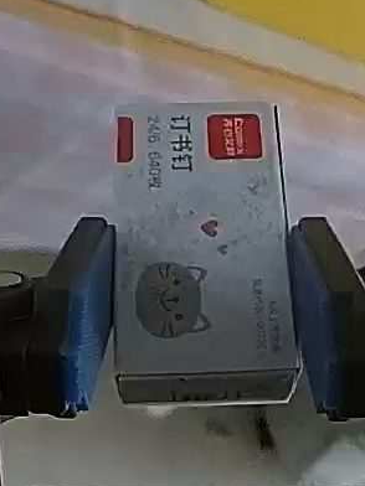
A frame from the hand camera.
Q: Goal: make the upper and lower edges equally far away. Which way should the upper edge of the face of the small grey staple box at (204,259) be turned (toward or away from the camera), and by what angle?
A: Turn it toward the camera by 16 deg
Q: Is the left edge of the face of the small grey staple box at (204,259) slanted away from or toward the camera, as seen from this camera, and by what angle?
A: Away from the camera by 1 deg
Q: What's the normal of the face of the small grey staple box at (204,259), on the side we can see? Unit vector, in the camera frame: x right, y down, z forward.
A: (-0.04, -0.29, -0.96)
